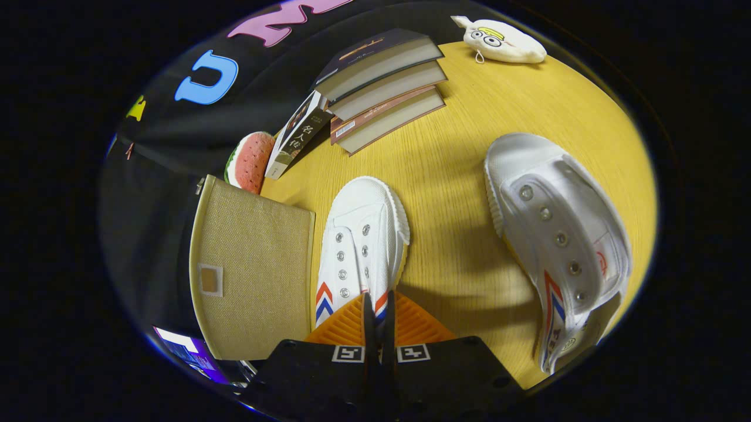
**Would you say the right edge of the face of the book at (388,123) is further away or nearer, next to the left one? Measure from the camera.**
further away

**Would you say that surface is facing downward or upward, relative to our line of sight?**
downward

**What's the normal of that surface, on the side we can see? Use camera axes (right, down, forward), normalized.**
[0.12, 0.86, -0.50]

